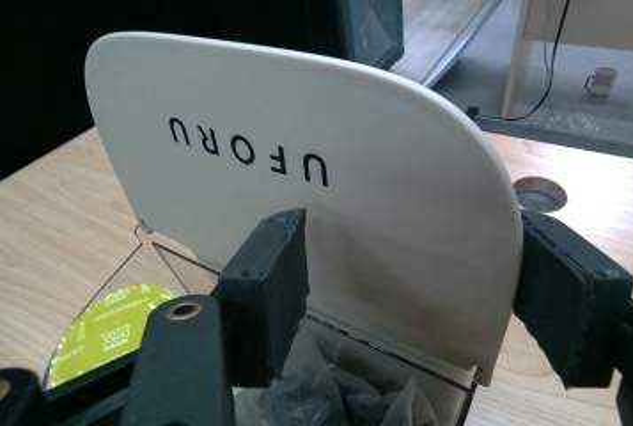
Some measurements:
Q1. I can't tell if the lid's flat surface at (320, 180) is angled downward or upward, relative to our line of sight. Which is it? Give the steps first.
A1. Normal (right, down, forward): [-0.54, 0.52, -0.67]
Result: Downward.

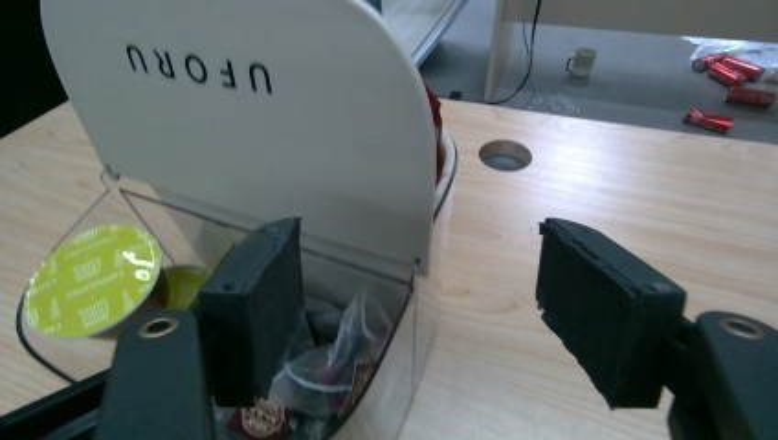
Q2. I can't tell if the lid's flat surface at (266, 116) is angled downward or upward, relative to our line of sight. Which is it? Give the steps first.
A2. Normal (right, down, forward): [-0.38, 0.60, -0.70]
Result: Downward.

